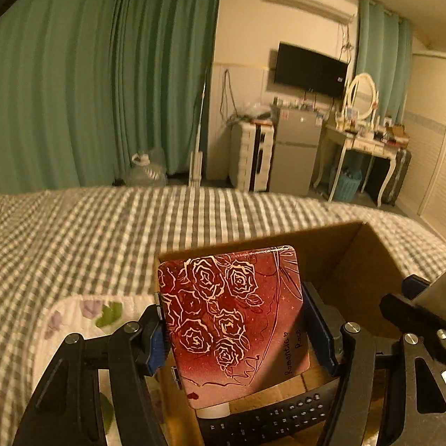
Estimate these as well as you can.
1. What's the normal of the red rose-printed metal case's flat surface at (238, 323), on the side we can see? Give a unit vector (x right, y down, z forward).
(0.25, -0.23, -0.94)
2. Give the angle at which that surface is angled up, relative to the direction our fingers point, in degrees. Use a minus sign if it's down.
28
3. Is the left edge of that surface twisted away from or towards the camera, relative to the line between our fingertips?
towards the camera
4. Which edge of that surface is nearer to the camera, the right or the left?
the left edge
